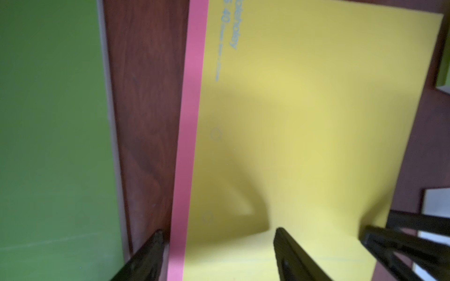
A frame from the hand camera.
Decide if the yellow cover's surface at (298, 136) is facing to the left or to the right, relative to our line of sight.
To the right.

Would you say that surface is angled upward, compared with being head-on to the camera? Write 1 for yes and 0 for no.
0

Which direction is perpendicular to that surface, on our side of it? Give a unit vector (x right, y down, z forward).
[0.12, 0.15, -0.98]

